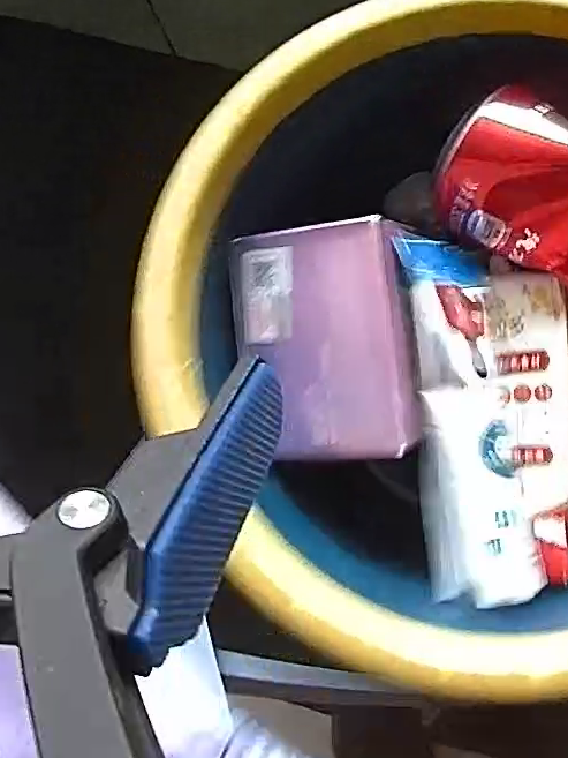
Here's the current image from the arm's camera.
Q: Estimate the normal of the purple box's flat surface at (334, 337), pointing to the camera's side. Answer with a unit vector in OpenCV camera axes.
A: (-0.38, 0.10, -0.92)
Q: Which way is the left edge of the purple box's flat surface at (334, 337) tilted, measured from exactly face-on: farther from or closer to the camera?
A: farther
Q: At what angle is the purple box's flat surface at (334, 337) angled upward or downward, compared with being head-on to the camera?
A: down by 3°
